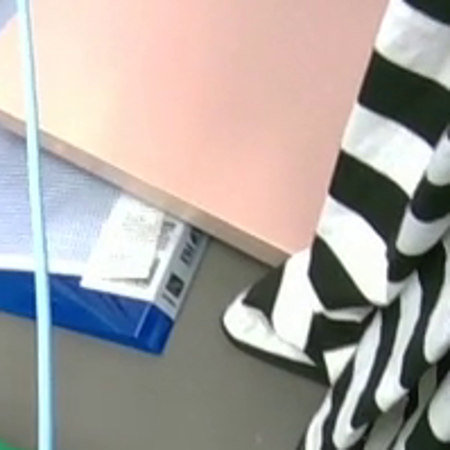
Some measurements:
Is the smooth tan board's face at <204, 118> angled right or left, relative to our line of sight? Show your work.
Normal (right, down, forward): (0.14, -0.65, -0.75)
Result: right
